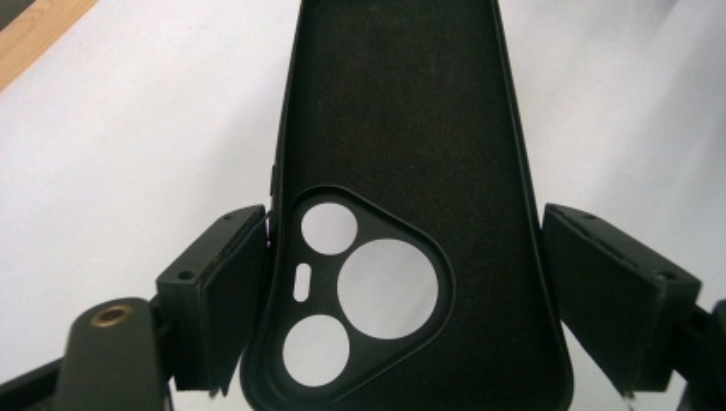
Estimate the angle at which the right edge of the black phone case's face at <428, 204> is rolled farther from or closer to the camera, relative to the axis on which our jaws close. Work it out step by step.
Normal (right, down, forward): [-0.10, -0.39, -0.91]
Line between the fingertips: [1.00, 0.01, 0.00]
Result: Closer by 6°
